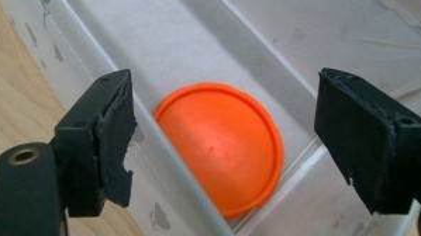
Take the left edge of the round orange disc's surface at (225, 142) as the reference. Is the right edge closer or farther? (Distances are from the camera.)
Farther.
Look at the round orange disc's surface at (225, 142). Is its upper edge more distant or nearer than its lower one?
More distant.
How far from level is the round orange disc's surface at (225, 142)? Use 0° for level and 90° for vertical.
5°.
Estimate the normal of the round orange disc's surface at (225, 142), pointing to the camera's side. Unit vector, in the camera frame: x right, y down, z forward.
x=0.22, y=-0.28, z=-0.94
